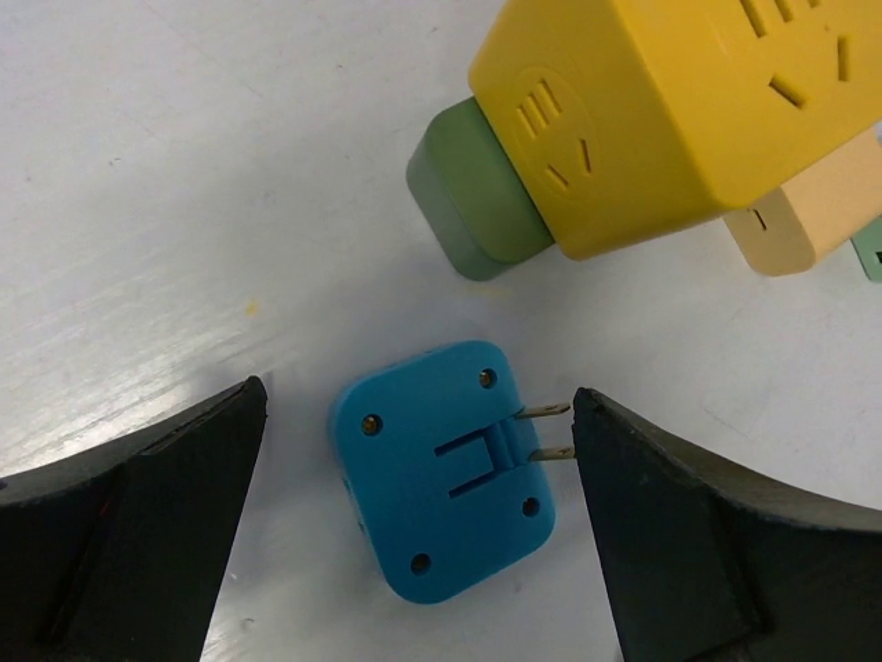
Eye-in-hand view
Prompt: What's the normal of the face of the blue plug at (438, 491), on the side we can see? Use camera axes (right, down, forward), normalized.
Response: [0.25, -0.08, -0.97]

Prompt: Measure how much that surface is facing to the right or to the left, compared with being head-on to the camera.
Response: 14° to the right

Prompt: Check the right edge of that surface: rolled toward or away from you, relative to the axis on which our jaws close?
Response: Away from me

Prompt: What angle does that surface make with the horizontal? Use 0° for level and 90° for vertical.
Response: 4°

